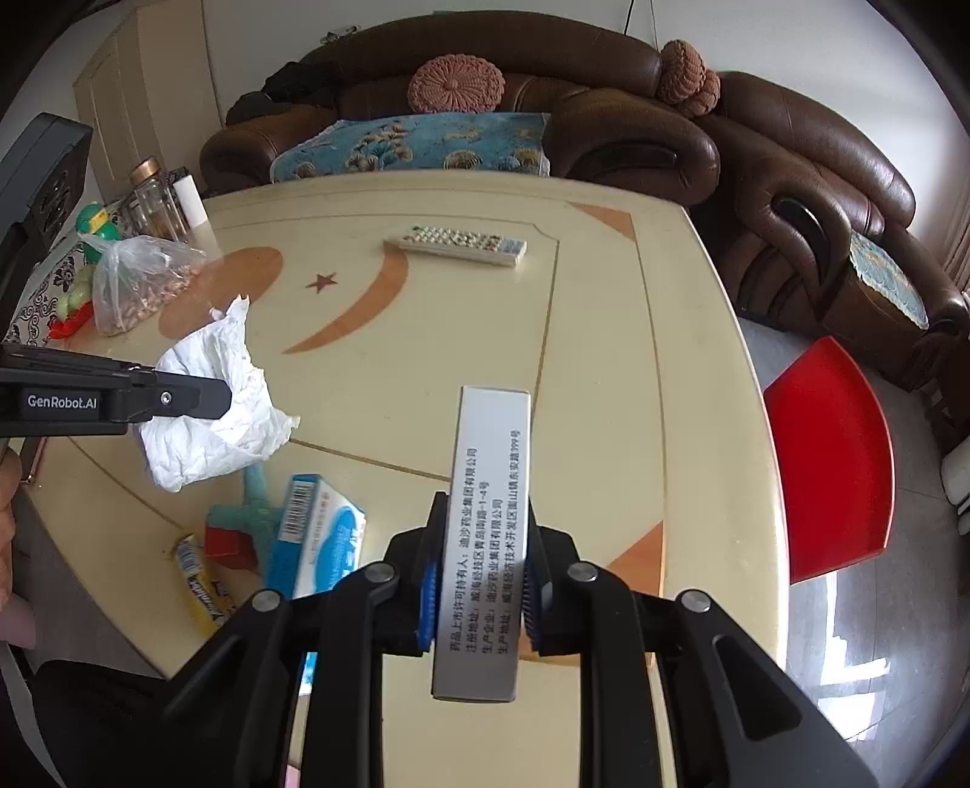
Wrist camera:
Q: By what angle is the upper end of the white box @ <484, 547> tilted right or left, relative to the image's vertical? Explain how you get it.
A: Ends: upper <498, 388>; lower <468, 703>
Result: 6° right
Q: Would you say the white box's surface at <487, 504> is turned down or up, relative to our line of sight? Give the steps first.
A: Normal (right, down, forward): [0.07, -0.49, -0.87]
Result: Up
